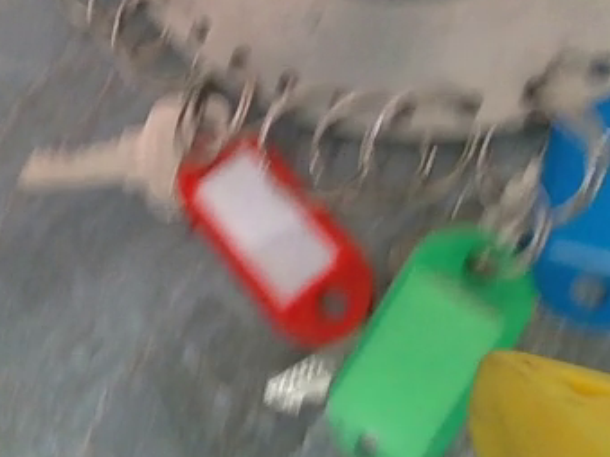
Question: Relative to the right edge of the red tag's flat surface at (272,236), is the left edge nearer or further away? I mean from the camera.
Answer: Further away

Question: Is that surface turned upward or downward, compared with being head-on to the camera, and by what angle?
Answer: 3 degrees up

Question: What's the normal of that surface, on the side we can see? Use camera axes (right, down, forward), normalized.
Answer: x=-0.16, y=-0.06, z=-0.99

